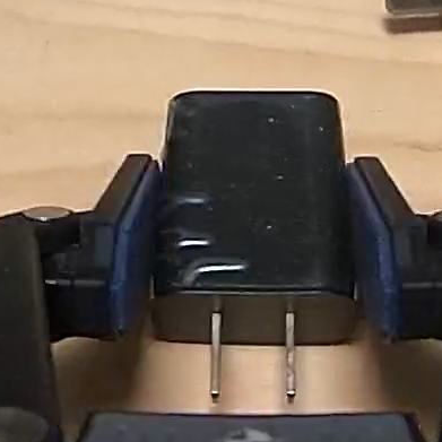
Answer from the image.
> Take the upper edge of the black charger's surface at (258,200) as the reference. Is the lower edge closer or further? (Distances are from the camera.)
closer
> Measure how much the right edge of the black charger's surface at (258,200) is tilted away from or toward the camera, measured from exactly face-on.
2° toward the camera
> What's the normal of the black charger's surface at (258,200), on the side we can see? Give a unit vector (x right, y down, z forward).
x=-0.06, y=-0.57, z=-0.82
